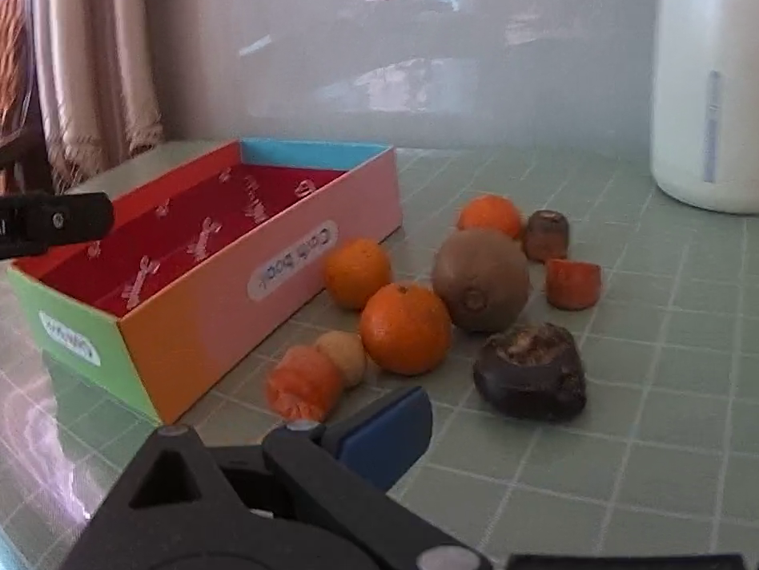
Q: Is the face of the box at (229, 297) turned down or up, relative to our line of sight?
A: Down.
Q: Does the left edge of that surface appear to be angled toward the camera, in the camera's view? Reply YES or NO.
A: YES
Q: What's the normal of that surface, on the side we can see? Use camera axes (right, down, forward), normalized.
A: x=0.83, y=0.15, z=-0.54
